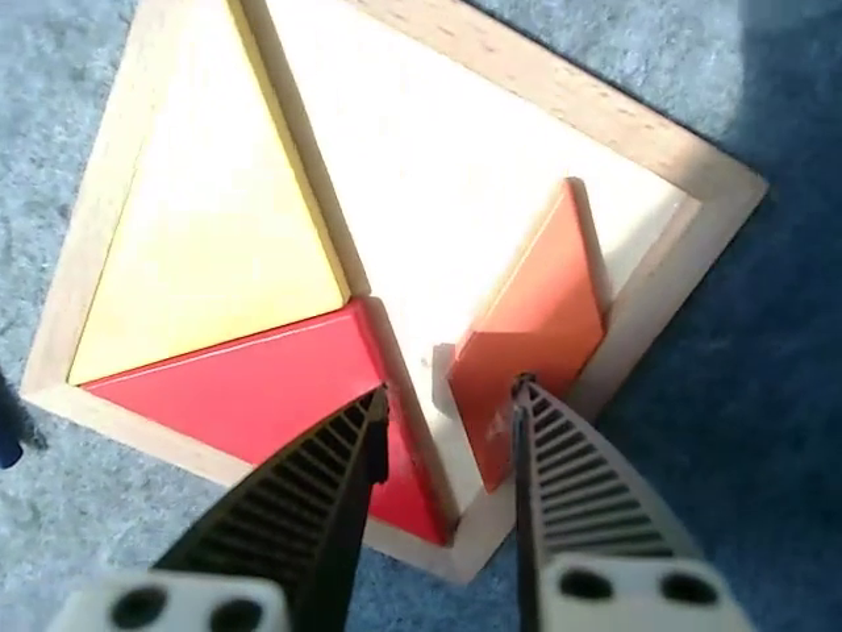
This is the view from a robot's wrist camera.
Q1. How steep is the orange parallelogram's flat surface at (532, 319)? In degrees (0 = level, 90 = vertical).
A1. 4°

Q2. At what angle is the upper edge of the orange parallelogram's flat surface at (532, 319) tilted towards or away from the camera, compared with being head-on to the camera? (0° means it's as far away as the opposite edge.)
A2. towards the camera by 20°

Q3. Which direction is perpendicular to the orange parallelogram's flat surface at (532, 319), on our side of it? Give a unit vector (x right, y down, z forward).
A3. x=-0.10, y=0.33, z=-0.94

